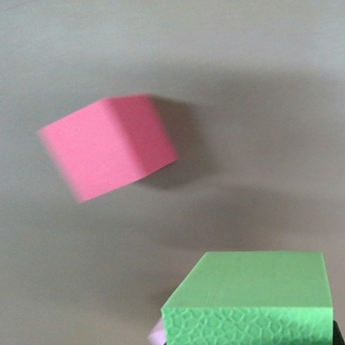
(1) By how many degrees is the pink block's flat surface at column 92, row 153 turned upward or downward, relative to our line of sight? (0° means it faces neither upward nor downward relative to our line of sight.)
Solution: 16 degrees down
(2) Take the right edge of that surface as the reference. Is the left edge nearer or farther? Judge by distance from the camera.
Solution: farther
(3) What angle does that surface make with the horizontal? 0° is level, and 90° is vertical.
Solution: 2 degrees
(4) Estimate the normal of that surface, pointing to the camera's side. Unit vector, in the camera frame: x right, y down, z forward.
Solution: (-0.45, 0.25, -0.86)
